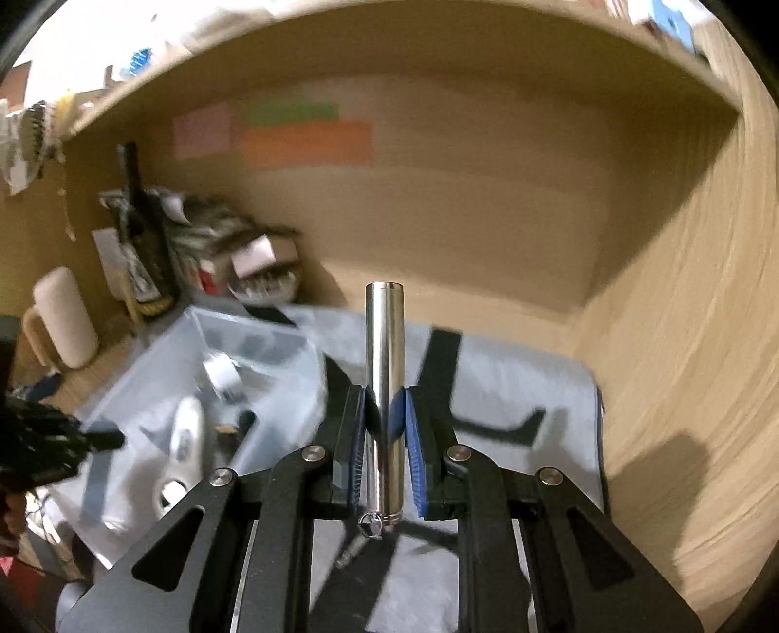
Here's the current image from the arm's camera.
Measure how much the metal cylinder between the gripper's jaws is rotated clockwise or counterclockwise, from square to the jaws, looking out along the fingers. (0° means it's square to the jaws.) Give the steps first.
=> Ends: upper (386, 282); lower (383, 525)
Axis, lower to upper (right, down, forward): x=0.01, y=-0.99, z=0.17
Fingers: x=-0.02, y=-0.24, z=0.97
Result: 0°
